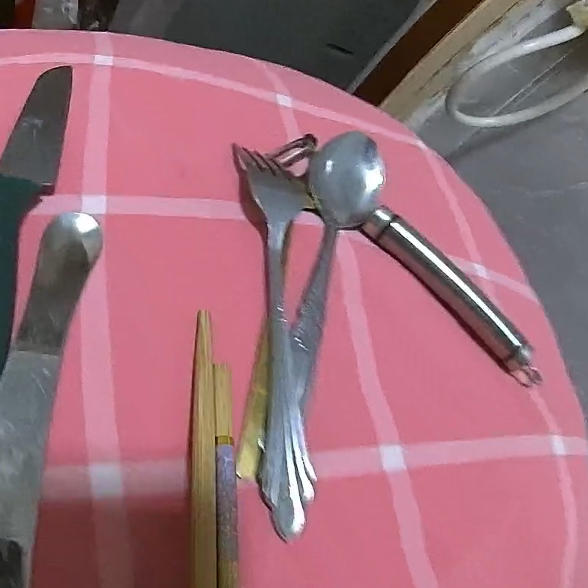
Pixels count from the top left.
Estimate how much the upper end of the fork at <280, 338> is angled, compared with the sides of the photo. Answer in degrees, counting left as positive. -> 2
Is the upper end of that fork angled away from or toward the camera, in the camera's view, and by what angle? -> 30° away
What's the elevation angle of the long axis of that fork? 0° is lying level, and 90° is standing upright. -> 6°
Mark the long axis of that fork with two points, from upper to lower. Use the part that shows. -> <268, 142> and <283, 538>
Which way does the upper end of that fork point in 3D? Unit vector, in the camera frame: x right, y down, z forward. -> (-0.04, -0.87, 0.50)
